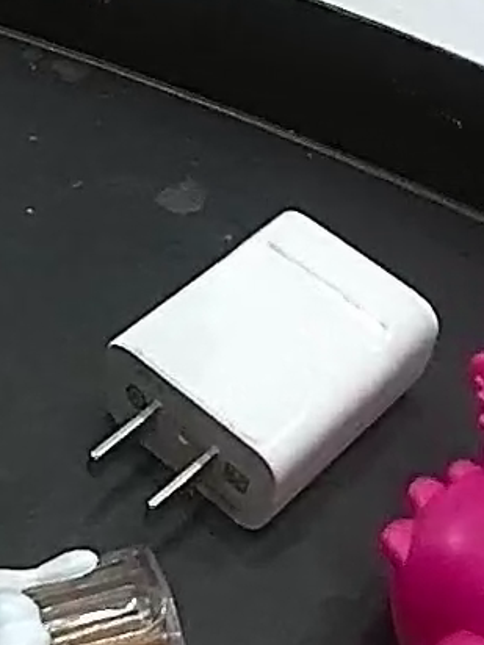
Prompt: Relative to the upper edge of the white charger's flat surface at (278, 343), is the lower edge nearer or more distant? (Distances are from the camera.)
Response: Nearer

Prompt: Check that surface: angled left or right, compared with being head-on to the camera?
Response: Right

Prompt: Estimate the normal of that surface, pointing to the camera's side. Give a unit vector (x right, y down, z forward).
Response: x=0.14, y=-0.65, z=-0.74

